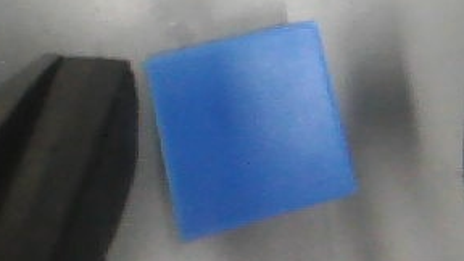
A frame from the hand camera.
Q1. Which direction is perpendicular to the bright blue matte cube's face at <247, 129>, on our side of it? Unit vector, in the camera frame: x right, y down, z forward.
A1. (0.08, 0.11, -0.99)

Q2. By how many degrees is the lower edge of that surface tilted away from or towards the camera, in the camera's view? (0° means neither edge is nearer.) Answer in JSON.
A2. {"direction": "away", "degrees": 6}

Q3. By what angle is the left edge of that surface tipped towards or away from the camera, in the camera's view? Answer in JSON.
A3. {"direction": "towards", "degrees": 5}

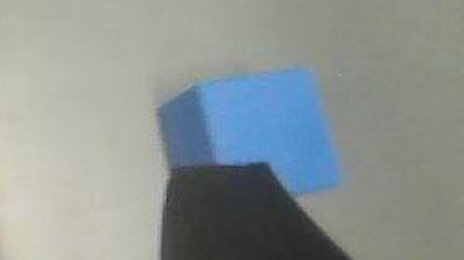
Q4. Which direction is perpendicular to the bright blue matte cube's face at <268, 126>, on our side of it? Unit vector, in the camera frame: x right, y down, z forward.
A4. (0.50, -0.15, -0.85)

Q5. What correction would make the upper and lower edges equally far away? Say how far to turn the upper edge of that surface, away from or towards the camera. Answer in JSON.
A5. {"turn": "towards", "degrees": 11}

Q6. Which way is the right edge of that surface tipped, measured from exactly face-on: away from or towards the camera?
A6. away

